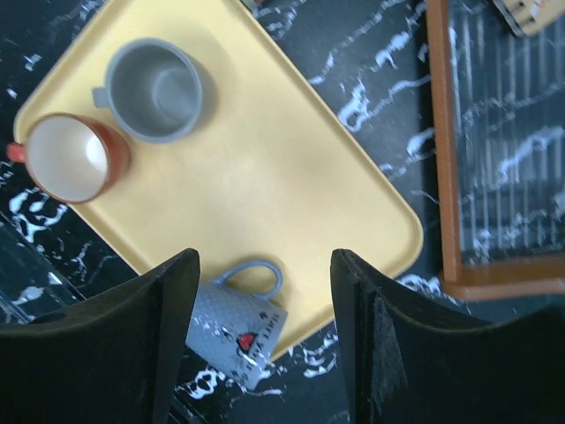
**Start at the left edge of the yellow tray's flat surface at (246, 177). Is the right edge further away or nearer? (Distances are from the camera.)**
nearer

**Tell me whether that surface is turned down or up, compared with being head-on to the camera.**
down

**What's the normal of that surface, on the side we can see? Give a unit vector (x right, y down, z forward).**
x=-0.10, y=0.27, z=-0.96

